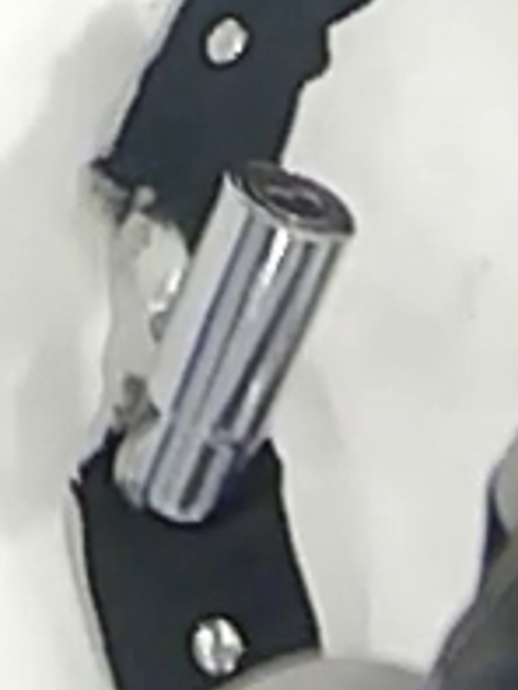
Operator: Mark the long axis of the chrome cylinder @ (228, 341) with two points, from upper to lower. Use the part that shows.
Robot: (294, 173) and (158, 515)
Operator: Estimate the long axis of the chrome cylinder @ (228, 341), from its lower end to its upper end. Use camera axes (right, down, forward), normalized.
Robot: x=0.37, y=-0.83, z=-0.41
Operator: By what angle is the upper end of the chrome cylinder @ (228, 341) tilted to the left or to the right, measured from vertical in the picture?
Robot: Right by 22 degrees.
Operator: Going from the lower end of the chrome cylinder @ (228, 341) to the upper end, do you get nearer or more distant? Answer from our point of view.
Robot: Nearer.
